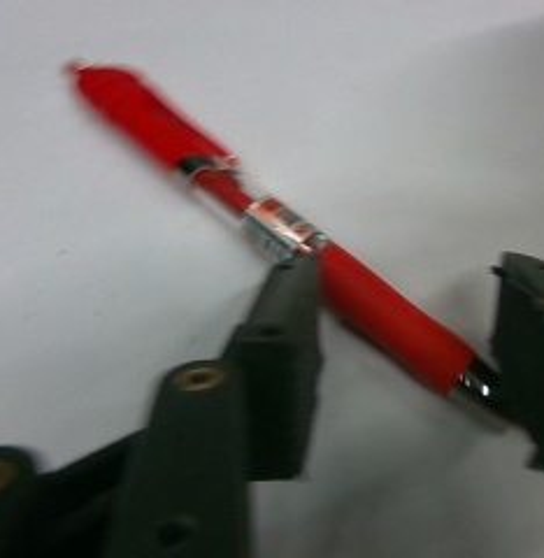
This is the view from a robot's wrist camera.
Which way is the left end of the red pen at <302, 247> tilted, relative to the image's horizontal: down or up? up
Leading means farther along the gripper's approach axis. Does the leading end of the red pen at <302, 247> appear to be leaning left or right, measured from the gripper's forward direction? left
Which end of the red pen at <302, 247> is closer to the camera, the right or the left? the right end
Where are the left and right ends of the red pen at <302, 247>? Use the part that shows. <75, 59> and <501, 411>
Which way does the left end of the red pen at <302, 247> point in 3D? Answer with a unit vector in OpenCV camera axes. (-0.68, -0.60, 0.43)
